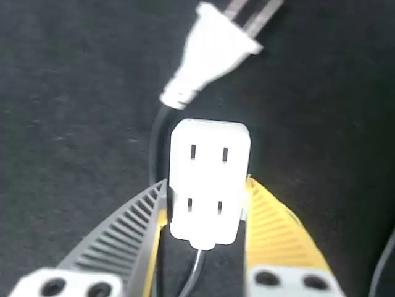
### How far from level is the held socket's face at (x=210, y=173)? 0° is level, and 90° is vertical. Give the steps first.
Normal (right, down, forward): x=-0.05, y=0.41, z=-0.91
Up: x=-0.03, y=0.33, z=-0.94
Result: 5°

